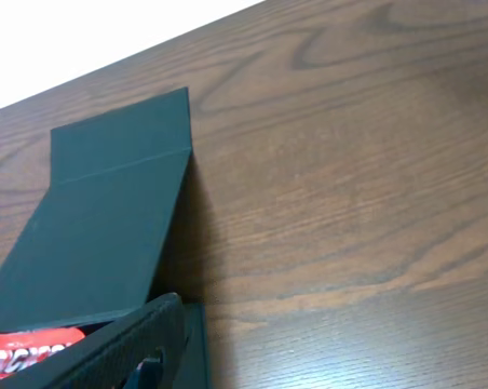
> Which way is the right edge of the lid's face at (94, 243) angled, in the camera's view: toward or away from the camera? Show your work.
Normal (right, down, forward): (-0.47, -0.57, -0.67)
Result: toward the camera
